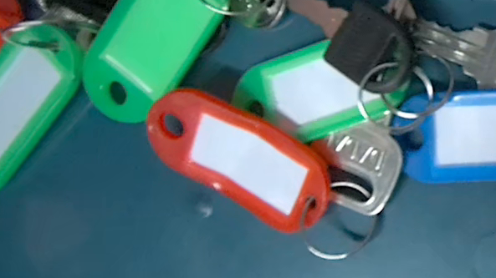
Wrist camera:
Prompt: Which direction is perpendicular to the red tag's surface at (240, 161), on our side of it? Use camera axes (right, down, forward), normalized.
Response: [-0.61, 0.17, -0.77]

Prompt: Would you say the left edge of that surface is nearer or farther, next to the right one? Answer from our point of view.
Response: farther

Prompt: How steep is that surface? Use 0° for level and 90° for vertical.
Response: 7°

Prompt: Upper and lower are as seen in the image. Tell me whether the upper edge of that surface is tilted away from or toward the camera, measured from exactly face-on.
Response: toward

